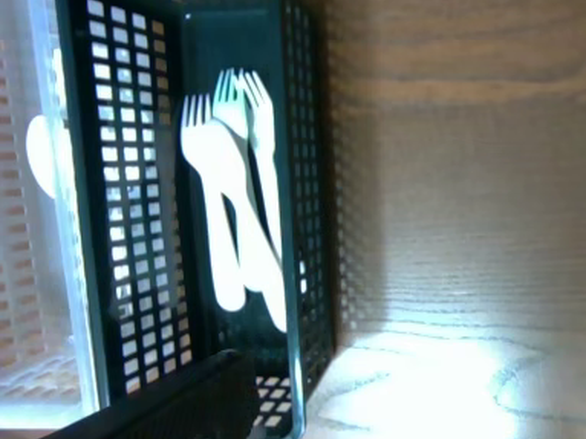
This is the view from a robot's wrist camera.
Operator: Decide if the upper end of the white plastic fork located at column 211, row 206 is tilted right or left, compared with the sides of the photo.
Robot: Left
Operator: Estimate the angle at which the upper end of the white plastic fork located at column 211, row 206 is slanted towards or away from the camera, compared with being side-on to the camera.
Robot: 5 deg towards the camera
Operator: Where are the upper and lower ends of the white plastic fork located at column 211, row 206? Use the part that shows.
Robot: column 186, row 97 and column 236, row 310
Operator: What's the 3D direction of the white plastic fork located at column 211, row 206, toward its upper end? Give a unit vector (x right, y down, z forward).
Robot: x=-0.19, y=-0.97, z=-0.13
